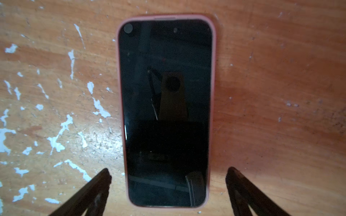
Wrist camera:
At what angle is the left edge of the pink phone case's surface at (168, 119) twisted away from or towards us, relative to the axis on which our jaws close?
Away from us by 1 degree.

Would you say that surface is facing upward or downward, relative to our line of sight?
Downward.

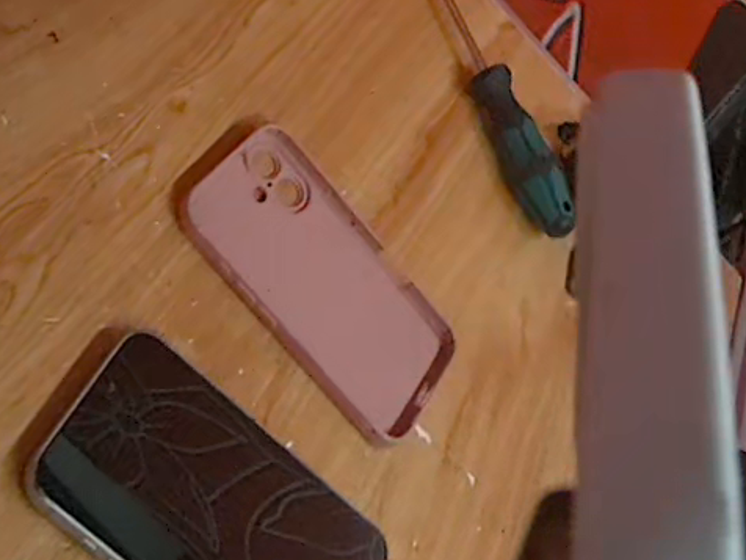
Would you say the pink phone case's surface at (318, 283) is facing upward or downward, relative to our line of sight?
Upward.

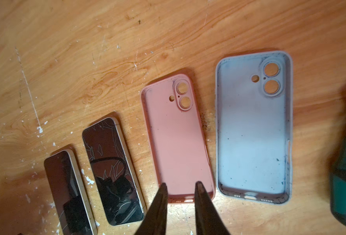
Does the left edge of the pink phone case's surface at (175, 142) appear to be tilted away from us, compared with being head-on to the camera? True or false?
True.

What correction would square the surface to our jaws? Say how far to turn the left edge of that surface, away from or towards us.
Turn it towards us by 17 degrees.

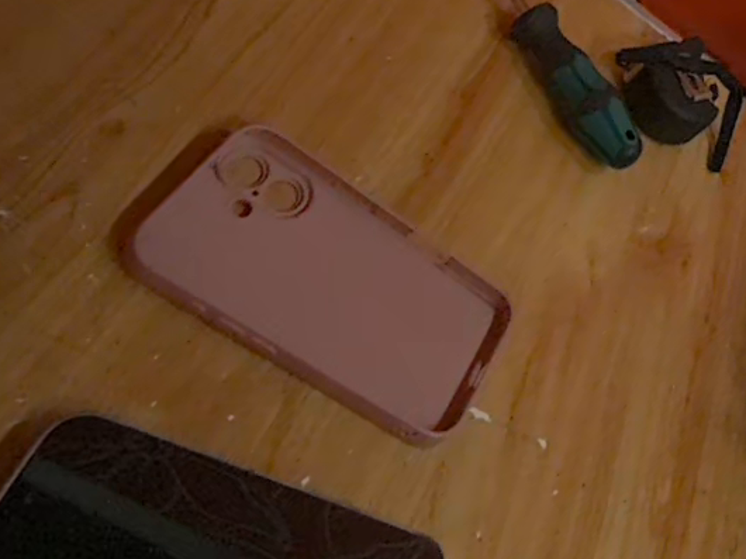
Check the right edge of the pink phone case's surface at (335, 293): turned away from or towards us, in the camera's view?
Away from us.

